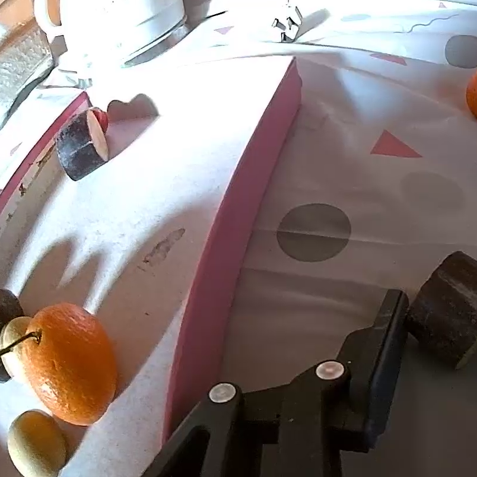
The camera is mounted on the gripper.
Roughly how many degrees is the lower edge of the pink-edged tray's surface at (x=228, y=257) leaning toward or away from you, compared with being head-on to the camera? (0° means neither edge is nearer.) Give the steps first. Normal (right, down, forward): [0.91, 0.03, -0.41]
Result: away by 5 degrees
